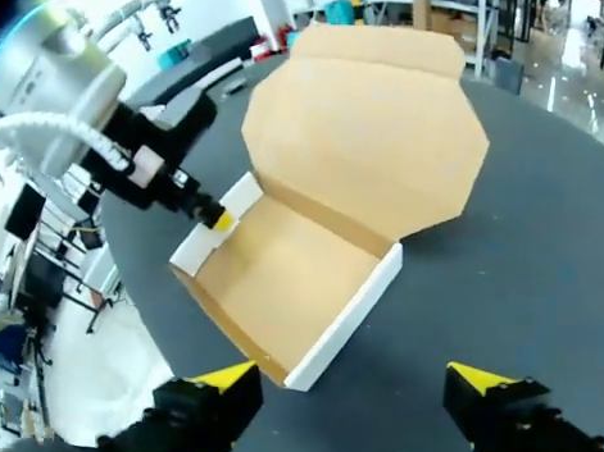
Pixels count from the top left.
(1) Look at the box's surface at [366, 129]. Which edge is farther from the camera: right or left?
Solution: The left edge
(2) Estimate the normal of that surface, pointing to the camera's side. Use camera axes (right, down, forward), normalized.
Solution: (-0.67, 0.11, -0.73)
